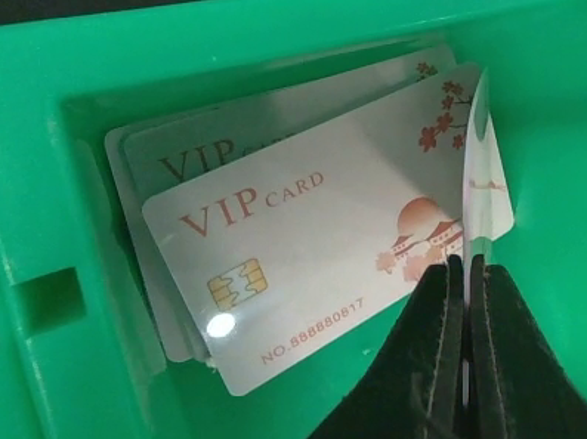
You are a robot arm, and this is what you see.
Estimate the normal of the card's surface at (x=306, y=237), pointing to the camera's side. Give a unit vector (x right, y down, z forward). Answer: (0.21, 0.15, -0.97)
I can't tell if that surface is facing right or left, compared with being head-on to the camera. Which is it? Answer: Right
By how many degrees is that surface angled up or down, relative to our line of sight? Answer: 10 deg down
